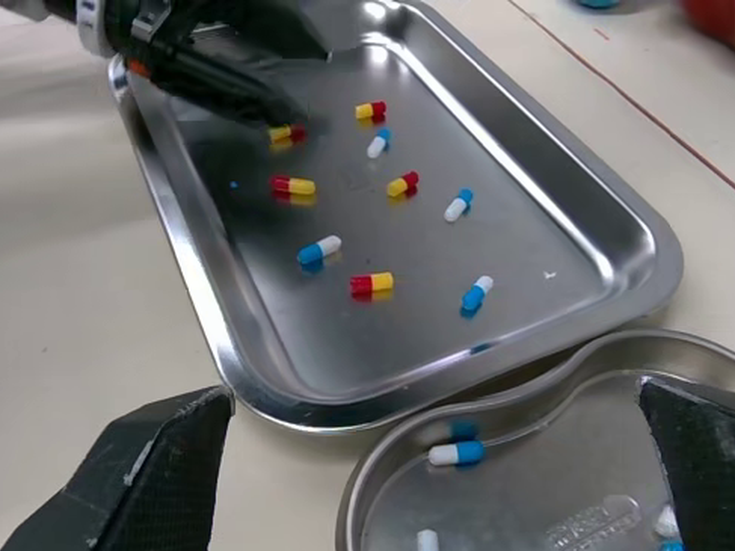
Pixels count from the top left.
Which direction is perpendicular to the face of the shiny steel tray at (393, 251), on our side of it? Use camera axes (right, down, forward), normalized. [0.00, -0.69, -0.72]
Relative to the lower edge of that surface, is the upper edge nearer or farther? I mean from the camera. Farther
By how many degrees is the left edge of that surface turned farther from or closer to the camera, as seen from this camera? Closer by 3 degrees
